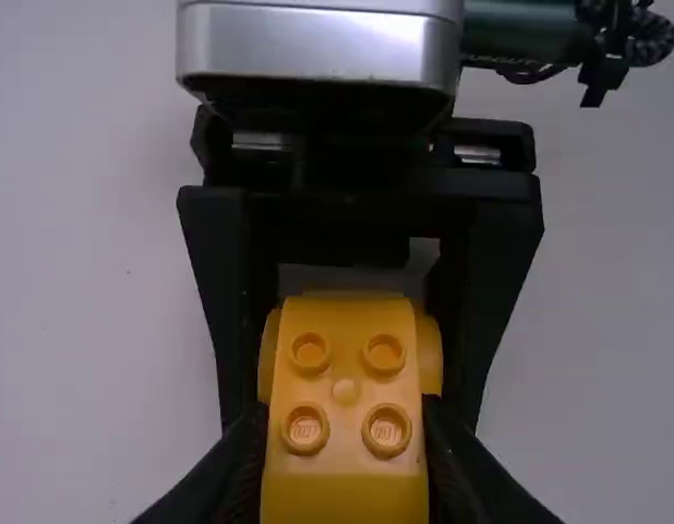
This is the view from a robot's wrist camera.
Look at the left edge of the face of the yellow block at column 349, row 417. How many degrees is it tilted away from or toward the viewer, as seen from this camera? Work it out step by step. Normal (right, down, forward): x=-0.03, y=-0.57, z=-0.82
Result: 0 deg
